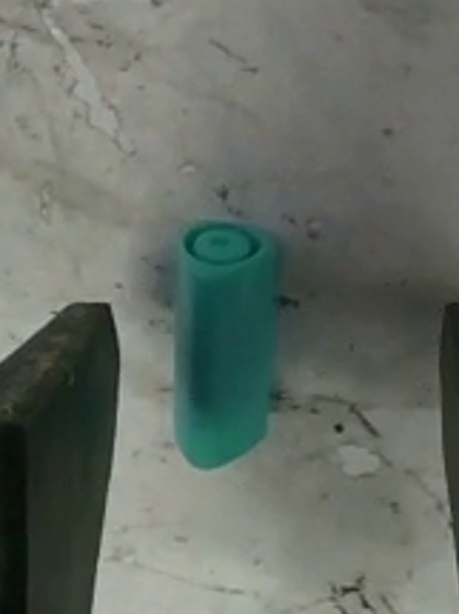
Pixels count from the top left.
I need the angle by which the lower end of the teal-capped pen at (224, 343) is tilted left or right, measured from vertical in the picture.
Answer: 4° left
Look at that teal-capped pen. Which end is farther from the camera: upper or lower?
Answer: lower
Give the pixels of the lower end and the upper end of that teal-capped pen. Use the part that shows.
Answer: (214, 467) and (232, 222)
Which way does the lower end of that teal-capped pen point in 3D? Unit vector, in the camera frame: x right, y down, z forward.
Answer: (-0.06, 0.86, 0.51)
